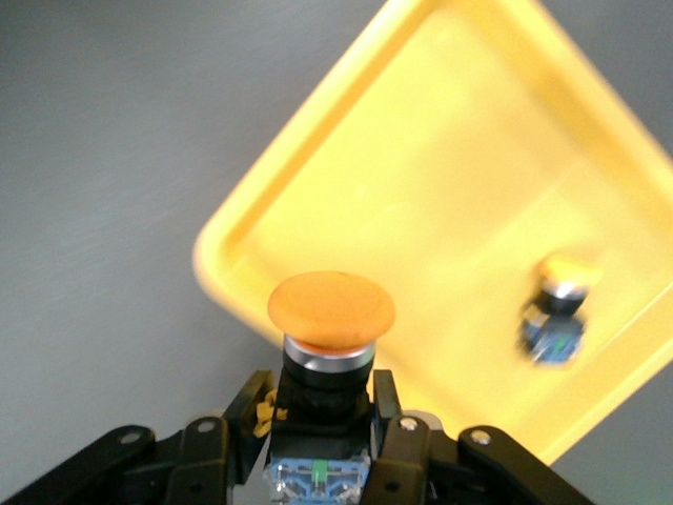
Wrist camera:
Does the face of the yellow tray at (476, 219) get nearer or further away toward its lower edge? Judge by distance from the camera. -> further away
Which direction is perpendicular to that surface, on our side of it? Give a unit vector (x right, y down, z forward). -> [0.06, 0.29, -0.96]
